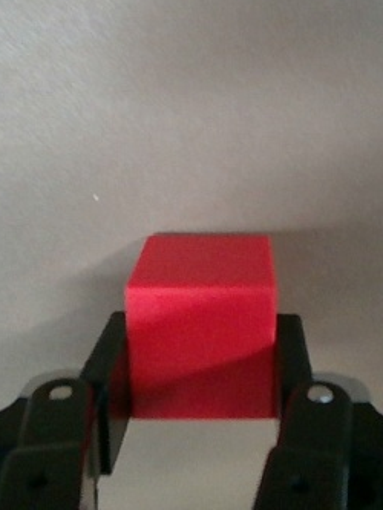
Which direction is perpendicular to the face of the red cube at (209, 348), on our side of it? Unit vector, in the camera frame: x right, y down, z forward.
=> x=-0.09, y=0.32, z=-0.94
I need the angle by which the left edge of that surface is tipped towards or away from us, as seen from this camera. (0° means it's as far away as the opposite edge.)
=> away by 4°
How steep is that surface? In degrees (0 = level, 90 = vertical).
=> 2°
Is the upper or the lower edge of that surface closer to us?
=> upper
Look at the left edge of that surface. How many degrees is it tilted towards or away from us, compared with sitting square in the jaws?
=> 0°
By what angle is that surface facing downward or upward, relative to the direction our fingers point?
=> down by 3°
